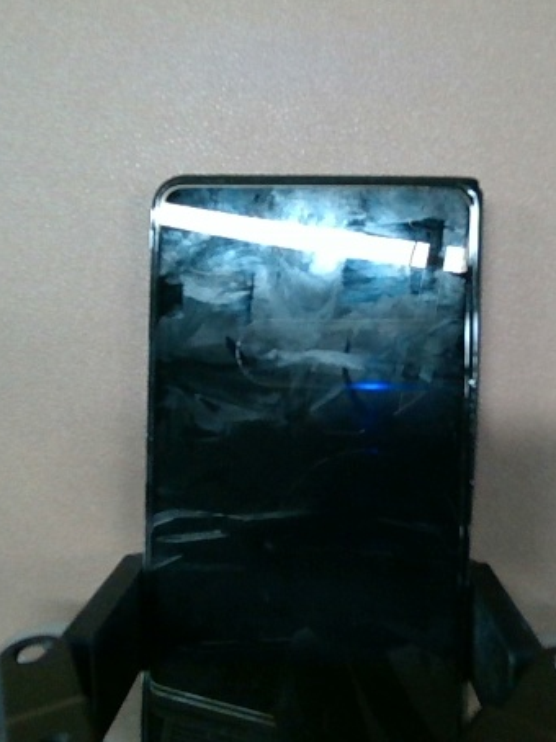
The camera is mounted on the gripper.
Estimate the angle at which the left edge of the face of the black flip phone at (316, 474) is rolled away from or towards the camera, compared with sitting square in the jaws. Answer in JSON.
{"direction": "away", "degrees": 5}
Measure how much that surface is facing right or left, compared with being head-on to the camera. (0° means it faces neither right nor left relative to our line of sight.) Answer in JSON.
{"direction": "left", "degrees": 8}
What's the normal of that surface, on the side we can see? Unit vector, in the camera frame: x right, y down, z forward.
[-0.19, 0.02, -0.98]
